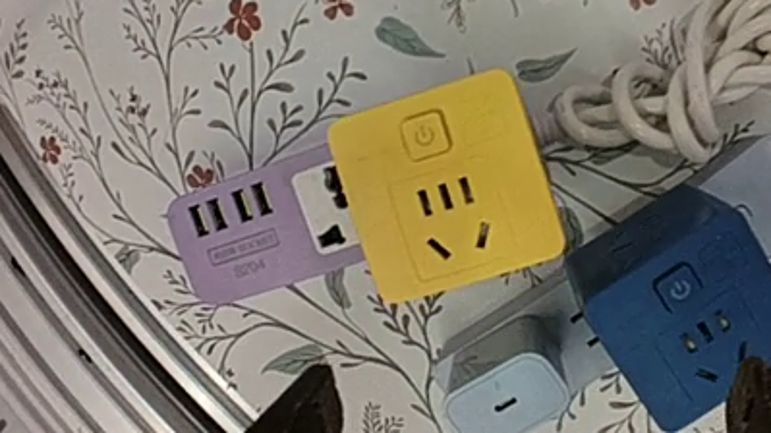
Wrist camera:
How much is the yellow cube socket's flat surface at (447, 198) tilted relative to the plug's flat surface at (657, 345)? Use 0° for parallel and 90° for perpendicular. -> 3°
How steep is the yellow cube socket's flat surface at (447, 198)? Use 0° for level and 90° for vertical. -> 2°
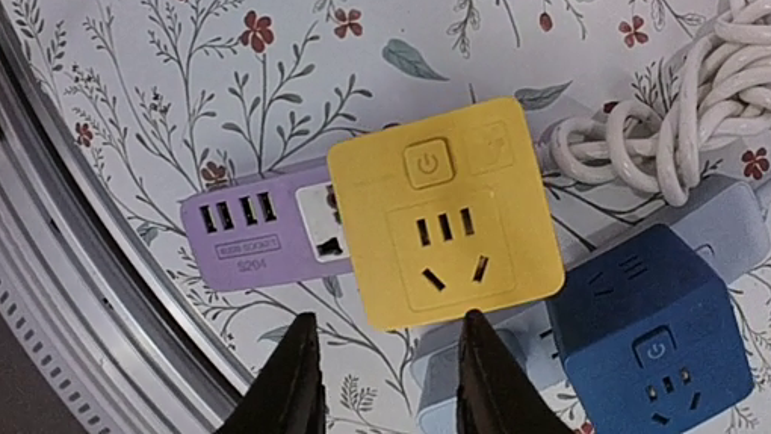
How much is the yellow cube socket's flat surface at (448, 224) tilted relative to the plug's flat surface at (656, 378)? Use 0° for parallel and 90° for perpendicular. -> 4°
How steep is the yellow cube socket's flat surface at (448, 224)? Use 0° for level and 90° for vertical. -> 3°
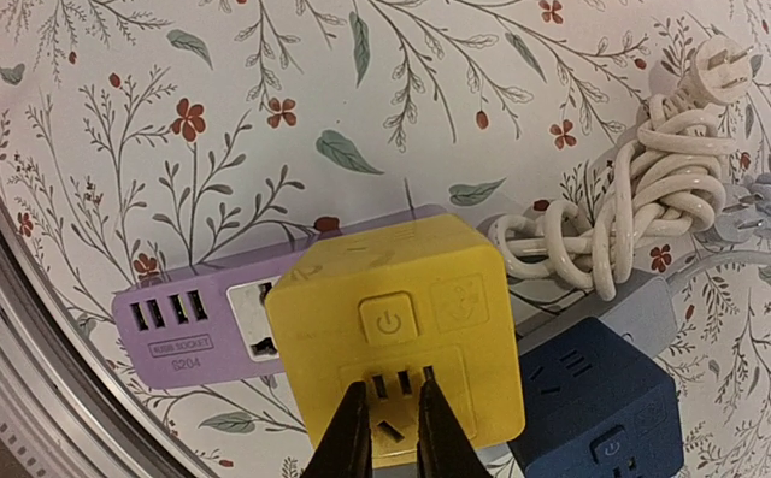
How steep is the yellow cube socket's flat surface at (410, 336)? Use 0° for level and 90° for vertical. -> 3°
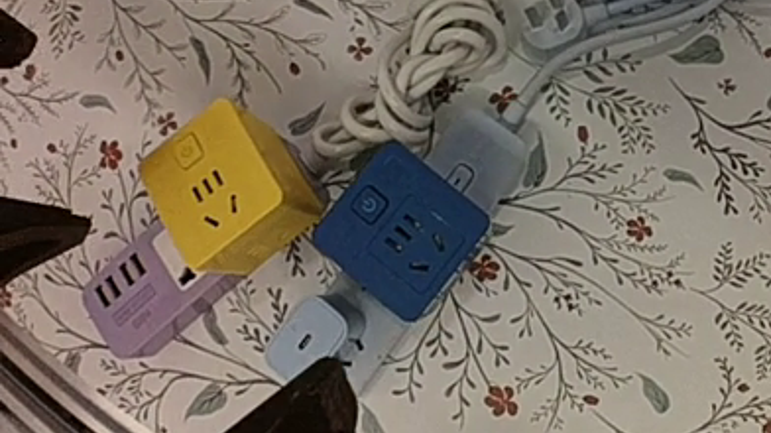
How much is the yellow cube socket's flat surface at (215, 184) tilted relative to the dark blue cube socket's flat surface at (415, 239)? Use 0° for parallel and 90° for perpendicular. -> 3°
